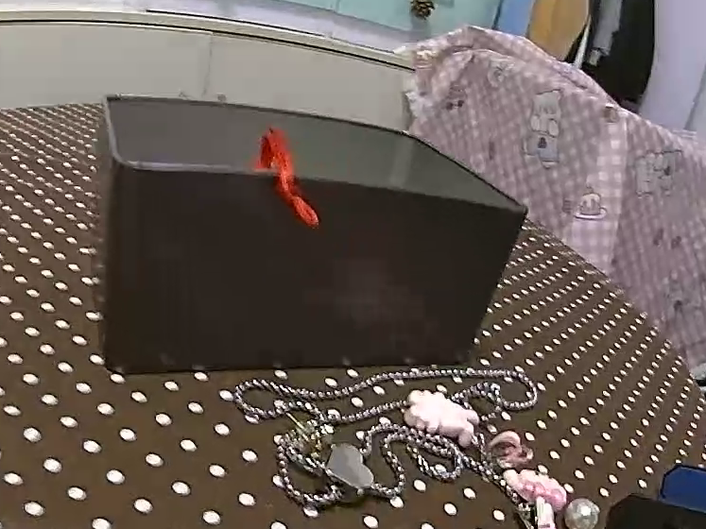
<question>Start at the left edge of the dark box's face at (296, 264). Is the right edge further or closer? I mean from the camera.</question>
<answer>further</answer>
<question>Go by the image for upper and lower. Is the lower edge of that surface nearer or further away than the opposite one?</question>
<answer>further away</answer>
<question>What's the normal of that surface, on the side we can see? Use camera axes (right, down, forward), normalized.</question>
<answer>(0.41, 0.48, -0.78)</answer>
